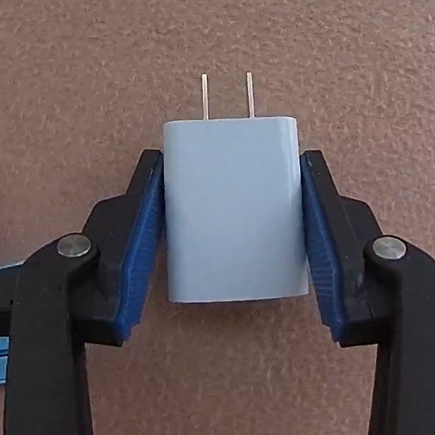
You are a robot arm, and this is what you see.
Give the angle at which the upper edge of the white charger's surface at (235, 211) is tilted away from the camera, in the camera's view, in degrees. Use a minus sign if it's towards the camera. 1
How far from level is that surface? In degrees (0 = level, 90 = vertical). 6 degrees
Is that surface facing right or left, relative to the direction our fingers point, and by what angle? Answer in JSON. {"direction": "none", "degrees": 0}
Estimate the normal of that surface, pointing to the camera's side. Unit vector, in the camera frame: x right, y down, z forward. x=-0.02, y=0.00, z=-1.00
